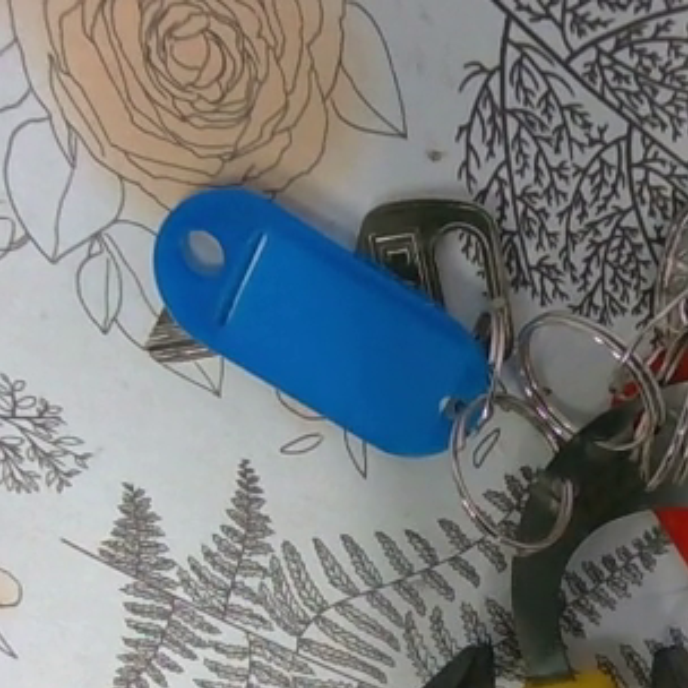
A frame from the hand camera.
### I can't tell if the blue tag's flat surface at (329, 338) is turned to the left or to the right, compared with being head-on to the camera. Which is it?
Left.

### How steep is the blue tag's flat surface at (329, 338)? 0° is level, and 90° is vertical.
0 deg.

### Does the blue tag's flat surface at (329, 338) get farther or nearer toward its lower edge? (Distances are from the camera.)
Farther.

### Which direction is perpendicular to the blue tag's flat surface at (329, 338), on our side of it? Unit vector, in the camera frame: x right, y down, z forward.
(-0.24, 0.23, -0.94)

